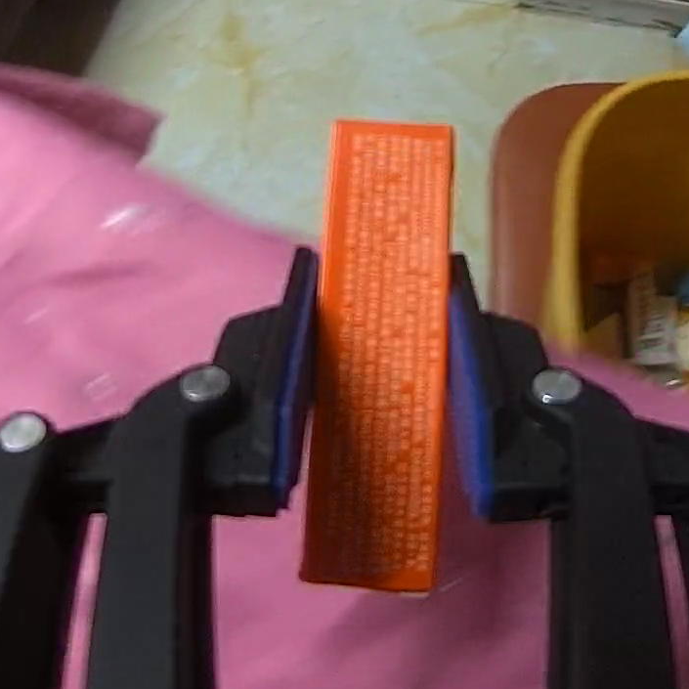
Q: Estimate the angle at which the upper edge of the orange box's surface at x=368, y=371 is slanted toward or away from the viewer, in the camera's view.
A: 2 deg away
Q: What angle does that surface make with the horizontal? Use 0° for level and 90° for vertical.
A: 8 deg
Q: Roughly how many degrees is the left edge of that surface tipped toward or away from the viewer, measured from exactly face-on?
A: 1 deg away
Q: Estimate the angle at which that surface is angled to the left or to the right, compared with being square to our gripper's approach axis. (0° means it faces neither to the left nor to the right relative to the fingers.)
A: 1 deg left
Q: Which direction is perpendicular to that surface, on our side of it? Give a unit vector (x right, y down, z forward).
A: [-0.06, -0.08, -1.00]
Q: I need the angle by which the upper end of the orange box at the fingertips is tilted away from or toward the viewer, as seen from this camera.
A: 4 deg away
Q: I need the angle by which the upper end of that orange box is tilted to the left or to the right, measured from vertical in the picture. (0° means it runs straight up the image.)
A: 4 deg right
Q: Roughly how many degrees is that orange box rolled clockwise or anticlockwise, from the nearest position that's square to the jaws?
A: 5 deg clockwise
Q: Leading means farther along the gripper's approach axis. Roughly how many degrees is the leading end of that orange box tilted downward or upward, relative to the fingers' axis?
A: 50 deg up
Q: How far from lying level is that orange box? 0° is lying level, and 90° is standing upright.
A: 5 deg
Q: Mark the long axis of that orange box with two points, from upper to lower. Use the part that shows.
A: x=397, y=122 and x=365, y=591
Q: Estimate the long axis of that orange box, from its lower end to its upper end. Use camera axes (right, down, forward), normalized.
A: [0.08, -0.99, 0.08]
